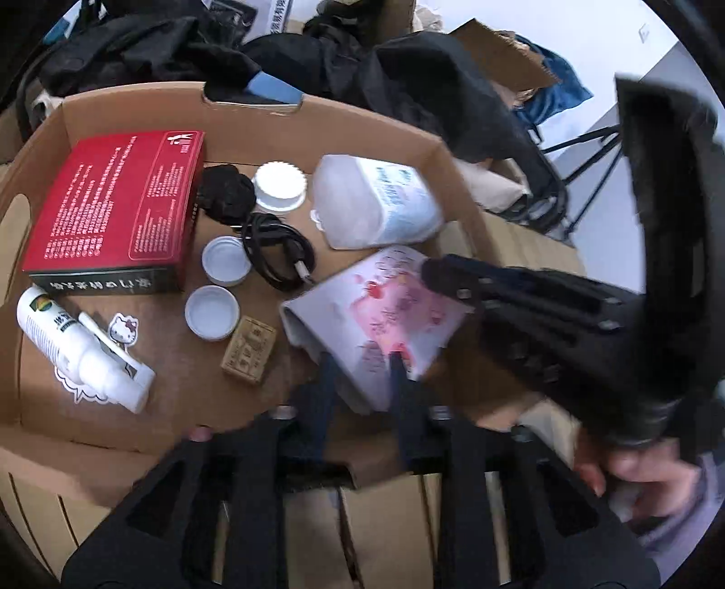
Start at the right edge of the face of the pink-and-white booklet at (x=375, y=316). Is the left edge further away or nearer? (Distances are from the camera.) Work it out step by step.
Normal (right, down, forward): (0.34, -0.57, -0.75)
Result: Nearer.
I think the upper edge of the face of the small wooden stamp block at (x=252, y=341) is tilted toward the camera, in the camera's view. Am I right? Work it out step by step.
Normal (right, down, forward): (0.44, -0.38, -0.81)
Result: No.
